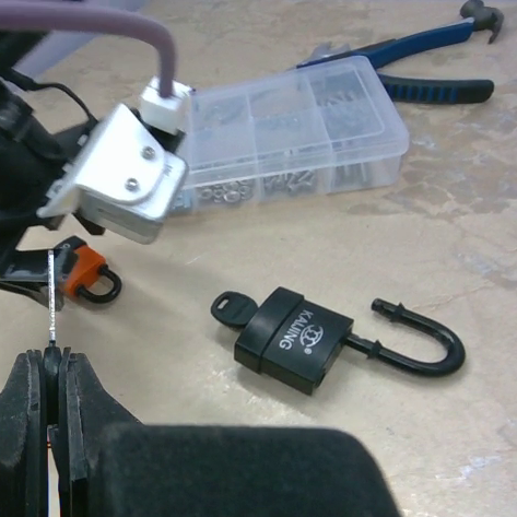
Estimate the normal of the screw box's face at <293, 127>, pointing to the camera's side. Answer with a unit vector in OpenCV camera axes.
(-0.07, -0.66, -0.74)

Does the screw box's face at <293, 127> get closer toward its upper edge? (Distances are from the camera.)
no

